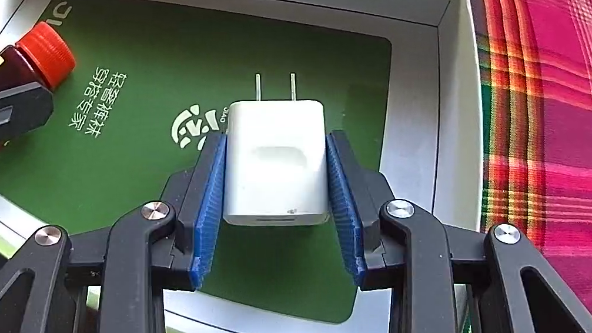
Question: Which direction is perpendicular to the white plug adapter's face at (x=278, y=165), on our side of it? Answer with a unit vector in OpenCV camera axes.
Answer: [0.03, -0.30, -0.95]

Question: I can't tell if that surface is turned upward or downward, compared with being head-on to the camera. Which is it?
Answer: up

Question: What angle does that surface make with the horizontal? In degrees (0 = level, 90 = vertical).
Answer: 0°

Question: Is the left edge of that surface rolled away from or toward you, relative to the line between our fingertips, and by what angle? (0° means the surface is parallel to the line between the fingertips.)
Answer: away by 2°

